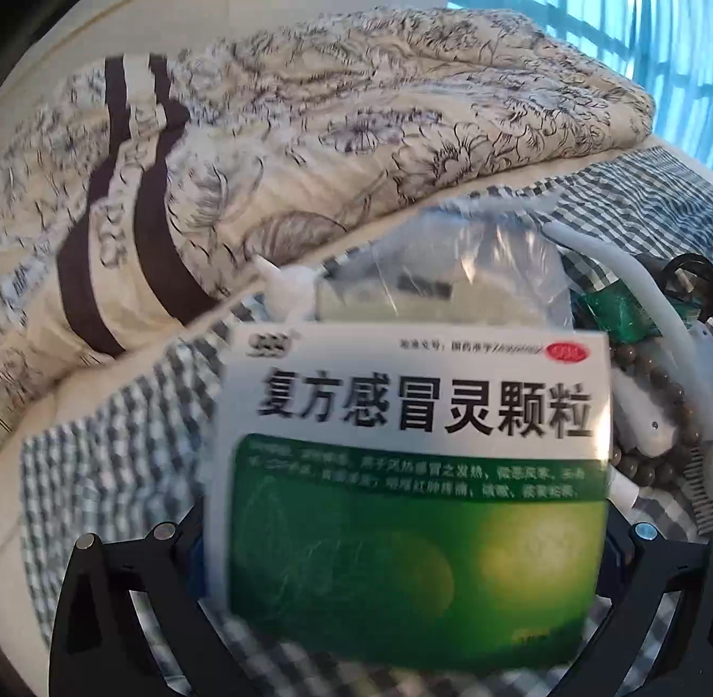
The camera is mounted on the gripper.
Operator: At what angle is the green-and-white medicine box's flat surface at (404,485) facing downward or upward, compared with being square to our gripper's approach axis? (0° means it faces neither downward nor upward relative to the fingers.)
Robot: 28 degrees up.
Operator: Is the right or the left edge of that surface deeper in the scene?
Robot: Left.
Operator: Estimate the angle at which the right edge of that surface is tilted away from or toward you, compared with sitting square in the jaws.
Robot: 9 degrees toward.
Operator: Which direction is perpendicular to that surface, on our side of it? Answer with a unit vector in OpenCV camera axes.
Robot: (-0.29, -0.26, -0.92)
